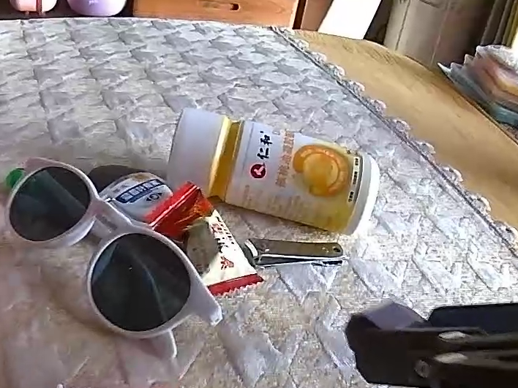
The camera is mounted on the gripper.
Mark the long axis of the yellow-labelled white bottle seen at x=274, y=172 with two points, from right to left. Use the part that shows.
x=373, y=207 and x=173, y=141
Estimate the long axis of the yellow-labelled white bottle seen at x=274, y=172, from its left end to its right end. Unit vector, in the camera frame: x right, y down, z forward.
x=0.95, y=0.30, z=0.04
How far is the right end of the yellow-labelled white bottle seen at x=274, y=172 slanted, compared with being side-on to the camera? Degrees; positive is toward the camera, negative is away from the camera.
-3
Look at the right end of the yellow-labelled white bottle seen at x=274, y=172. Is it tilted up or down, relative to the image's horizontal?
down
